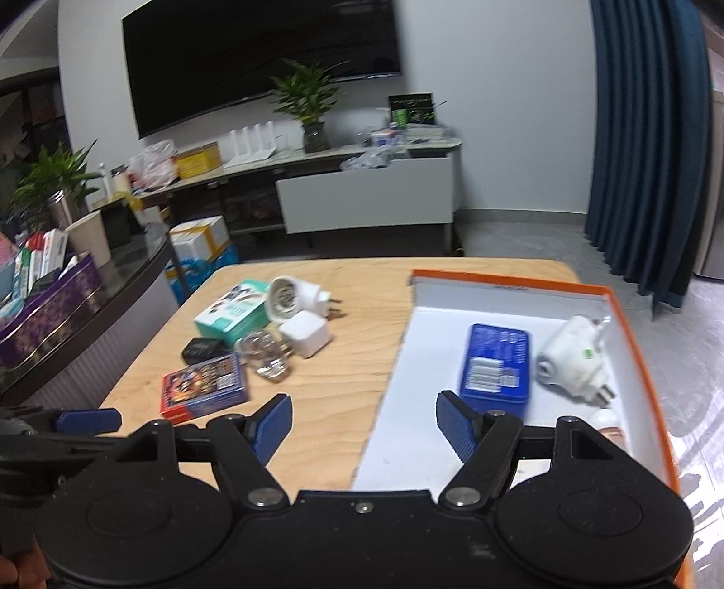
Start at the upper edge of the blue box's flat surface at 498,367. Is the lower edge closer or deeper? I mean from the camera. closer
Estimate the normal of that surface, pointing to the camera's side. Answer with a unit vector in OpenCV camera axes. x=-0.14, y=-0.83, z=-0.54
